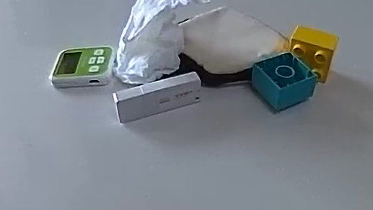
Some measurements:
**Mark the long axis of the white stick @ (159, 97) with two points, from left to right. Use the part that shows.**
(116, 111) and (202, 85)

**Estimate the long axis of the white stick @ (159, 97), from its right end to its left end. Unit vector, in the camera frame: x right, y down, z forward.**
(-0.94, 0.26, -0.21)

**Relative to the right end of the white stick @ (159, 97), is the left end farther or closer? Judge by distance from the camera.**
Closer.

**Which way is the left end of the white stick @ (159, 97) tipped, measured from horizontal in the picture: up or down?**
Down.

